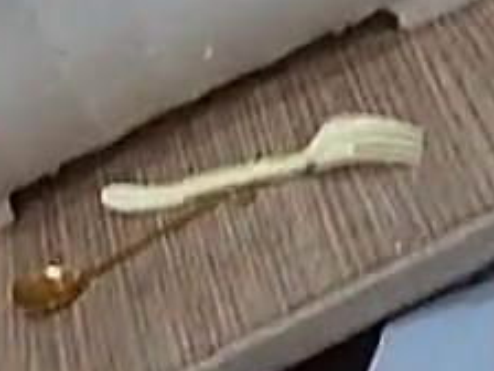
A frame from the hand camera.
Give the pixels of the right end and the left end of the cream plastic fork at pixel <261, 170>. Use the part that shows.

<422, 125> and <102, 215>

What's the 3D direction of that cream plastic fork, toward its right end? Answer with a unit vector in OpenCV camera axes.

(0.87, -0.23, -0.44)

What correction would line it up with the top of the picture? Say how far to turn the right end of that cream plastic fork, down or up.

turn it 16 degrees down

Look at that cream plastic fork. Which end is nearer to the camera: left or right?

right

